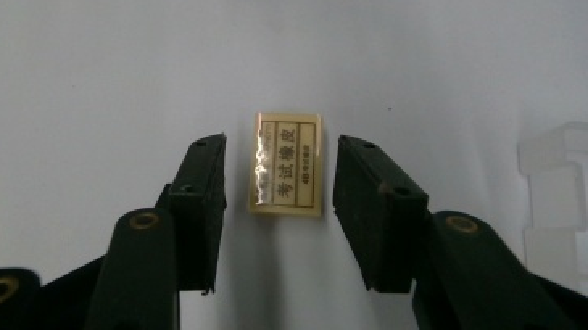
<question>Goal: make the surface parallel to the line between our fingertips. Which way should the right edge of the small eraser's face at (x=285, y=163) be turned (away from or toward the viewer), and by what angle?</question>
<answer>turn it away from the viewer by 6 degrees</answer>
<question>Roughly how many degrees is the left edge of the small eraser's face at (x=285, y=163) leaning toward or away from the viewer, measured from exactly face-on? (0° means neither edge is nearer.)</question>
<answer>toward by 1 degree</answer>
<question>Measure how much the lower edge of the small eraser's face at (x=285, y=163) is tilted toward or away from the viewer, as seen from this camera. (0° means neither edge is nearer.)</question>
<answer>toward by 11 degrees</answer>
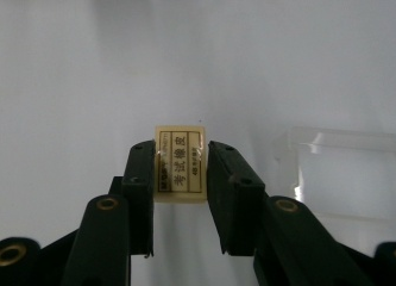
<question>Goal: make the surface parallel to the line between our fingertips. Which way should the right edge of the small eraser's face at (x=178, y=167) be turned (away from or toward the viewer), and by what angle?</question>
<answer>turn it away from the viewer by 4 degrees</answer>
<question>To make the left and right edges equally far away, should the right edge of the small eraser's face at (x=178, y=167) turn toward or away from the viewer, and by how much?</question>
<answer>turn it toward the viewer by 2 degrees</answer>
